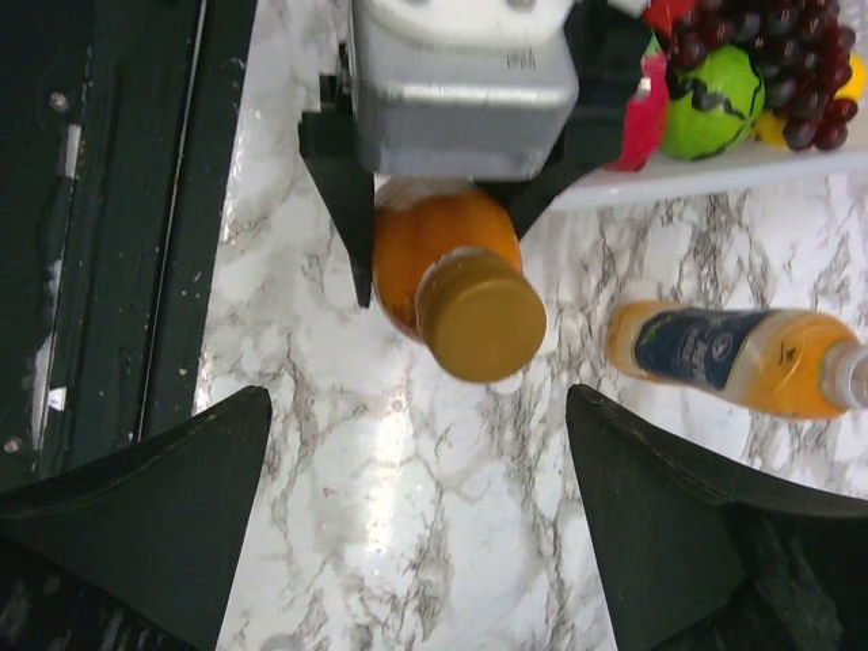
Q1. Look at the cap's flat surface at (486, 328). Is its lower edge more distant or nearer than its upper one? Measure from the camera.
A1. more distant

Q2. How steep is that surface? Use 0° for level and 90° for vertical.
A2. 21°

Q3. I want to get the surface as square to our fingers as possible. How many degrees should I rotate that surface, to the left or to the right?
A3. turn it 14° to the left

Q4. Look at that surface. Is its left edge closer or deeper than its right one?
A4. closer

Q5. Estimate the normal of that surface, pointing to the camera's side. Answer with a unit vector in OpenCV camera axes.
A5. x=0.21, y=0.42, z=-0.88

